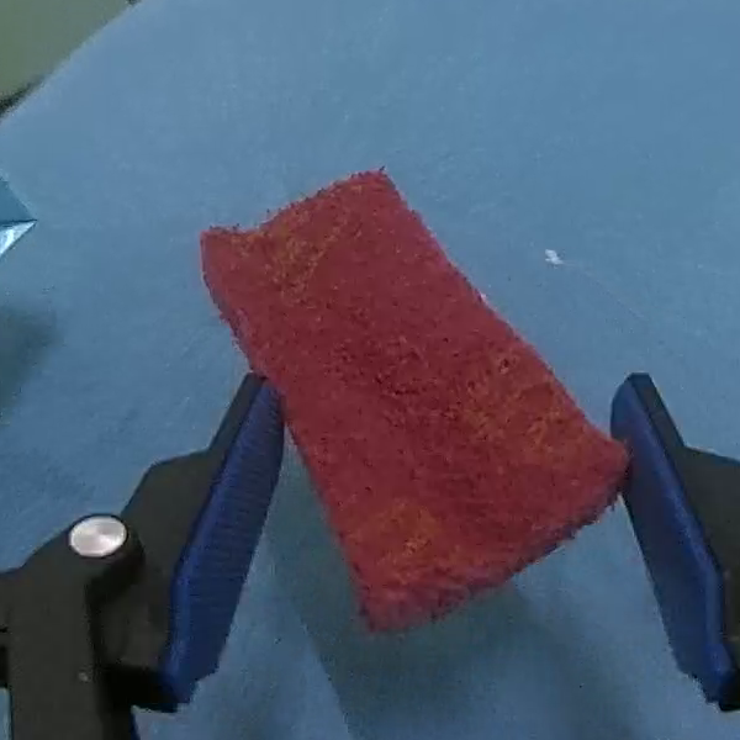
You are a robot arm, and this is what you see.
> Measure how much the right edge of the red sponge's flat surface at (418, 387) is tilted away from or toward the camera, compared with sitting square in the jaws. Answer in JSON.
{"direction": "toward", "degrees": 4}
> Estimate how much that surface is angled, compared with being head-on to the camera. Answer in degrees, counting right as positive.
-7
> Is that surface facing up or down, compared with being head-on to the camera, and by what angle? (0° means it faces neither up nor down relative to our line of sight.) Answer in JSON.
{"direction": "up", "degrees": 35}
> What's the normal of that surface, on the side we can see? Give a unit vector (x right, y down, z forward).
[-0.14, -0.60, -0.79]
